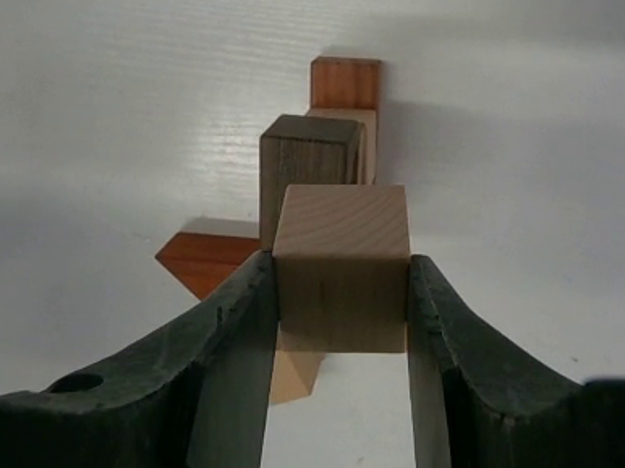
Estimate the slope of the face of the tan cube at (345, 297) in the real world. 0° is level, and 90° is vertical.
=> 7°.
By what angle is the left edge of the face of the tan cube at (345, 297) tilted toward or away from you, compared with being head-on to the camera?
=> Away by 5°.
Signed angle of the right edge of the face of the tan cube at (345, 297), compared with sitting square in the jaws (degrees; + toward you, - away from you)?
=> 2
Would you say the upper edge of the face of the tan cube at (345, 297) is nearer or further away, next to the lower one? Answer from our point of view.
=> Nearer.
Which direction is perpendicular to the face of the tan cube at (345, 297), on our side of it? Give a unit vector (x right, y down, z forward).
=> (-0.11, 0.51, -0.85)
